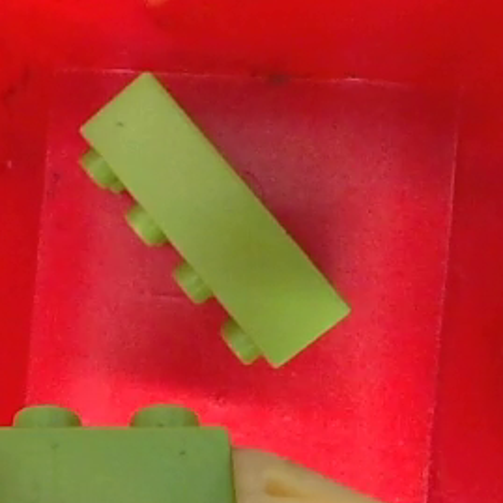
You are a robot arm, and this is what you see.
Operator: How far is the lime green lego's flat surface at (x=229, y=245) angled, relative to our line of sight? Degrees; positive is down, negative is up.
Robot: 4
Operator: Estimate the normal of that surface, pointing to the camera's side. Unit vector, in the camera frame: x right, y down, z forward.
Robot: (0.07, 0.07, -1.00)
